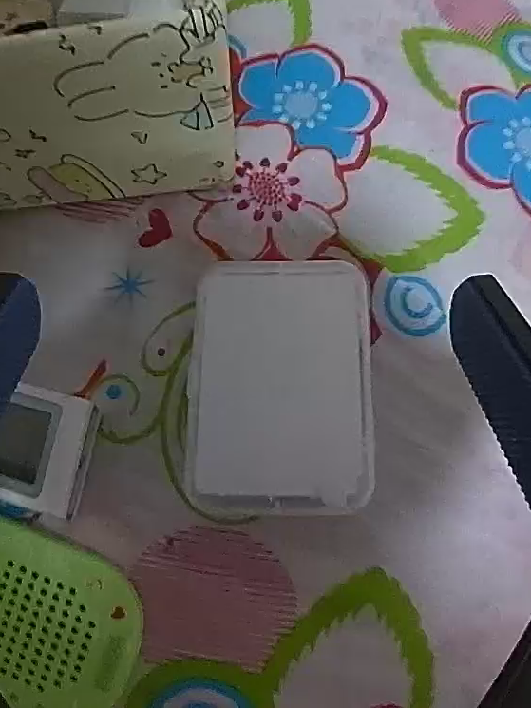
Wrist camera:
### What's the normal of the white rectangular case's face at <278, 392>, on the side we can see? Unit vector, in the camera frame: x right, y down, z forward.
(-0.03, -0.29, -0.96)

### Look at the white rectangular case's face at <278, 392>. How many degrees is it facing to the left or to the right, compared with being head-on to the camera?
0 degrees

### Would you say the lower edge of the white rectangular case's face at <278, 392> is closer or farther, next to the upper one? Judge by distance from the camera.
Closer

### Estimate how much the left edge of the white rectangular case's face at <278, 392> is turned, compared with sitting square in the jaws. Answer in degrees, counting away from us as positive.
3

